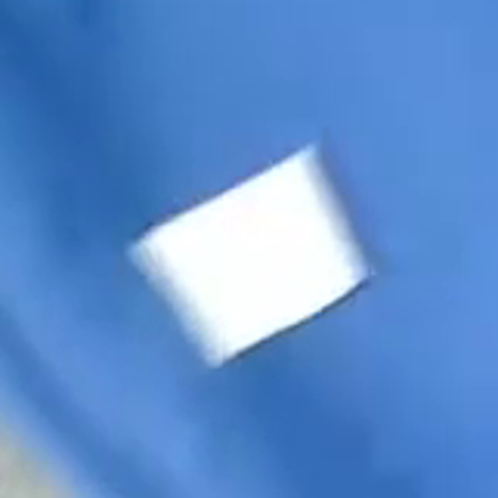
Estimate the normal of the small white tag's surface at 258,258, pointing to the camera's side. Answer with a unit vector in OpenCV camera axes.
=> x=-0.16, y=0.20, z=-0.97
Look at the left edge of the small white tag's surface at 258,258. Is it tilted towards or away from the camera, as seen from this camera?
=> Away.
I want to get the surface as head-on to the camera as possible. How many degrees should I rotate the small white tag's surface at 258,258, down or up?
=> Turn it 12 deg up.
